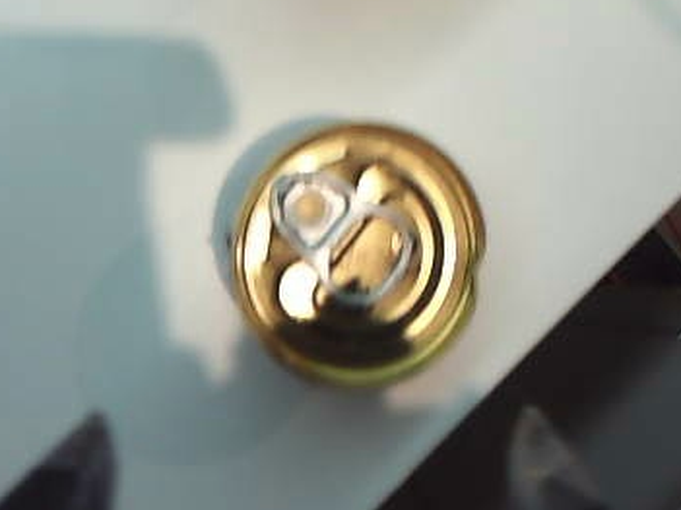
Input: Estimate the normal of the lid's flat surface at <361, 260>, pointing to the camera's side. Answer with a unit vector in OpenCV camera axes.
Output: [0.13, 0.08, -0.99]
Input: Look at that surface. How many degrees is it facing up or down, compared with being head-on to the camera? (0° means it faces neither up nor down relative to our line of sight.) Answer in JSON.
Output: {"direction": "down", "degrees": 5}
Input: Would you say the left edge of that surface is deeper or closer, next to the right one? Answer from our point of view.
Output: Closer
